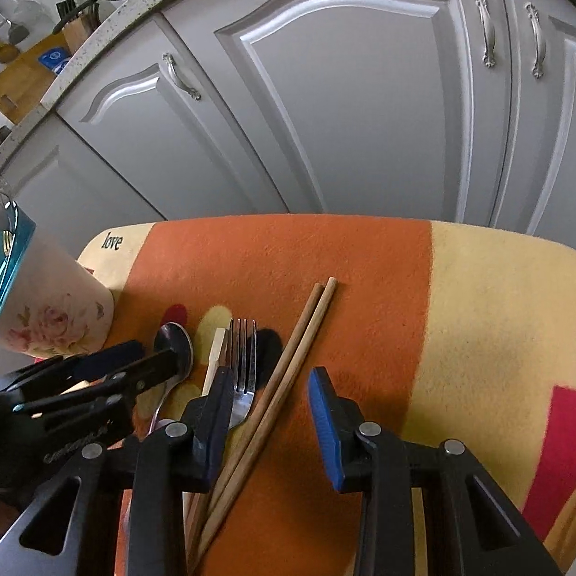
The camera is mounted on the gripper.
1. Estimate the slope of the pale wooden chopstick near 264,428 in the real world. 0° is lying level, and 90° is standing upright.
0°.
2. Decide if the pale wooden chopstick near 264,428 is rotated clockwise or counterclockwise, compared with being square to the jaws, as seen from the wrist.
Clockwise.
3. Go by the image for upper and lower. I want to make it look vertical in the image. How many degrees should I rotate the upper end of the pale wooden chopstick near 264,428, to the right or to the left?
Turn it to the left by 27°.
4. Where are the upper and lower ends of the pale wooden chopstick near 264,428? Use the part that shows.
333,278 and 184,569
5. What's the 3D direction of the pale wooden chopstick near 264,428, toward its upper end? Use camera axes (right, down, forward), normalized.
(0.41, -0.86, 0.31)
